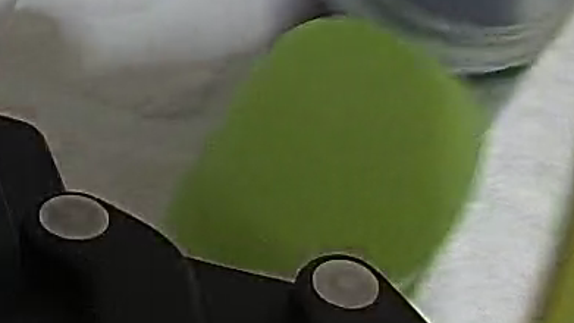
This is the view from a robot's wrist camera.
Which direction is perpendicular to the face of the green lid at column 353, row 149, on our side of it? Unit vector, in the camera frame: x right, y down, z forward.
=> [0.21, -0.40, -0.89]
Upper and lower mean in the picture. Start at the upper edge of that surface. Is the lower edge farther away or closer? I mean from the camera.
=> closer
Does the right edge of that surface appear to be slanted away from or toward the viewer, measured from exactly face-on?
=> away
